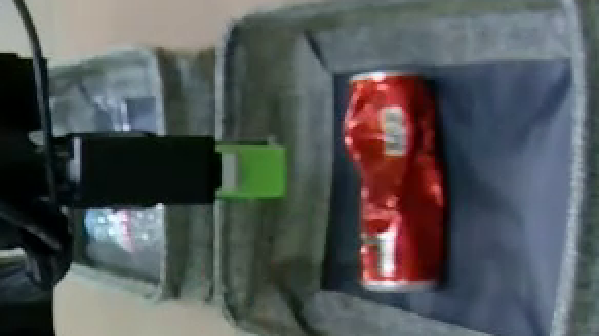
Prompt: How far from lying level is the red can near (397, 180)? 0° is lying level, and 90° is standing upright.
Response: 1 degree

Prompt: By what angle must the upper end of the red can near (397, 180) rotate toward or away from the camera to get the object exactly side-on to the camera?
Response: turn it toward the camera by 7 degrees

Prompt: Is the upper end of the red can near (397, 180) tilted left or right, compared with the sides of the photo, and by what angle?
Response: left by 7 degrees

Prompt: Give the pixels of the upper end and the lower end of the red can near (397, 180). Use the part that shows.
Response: (381, 71) and (407, 290)

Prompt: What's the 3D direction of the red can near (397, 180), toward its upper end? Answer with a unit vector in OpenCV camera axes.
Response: x=-0.11, y=-0.98, z=0.14

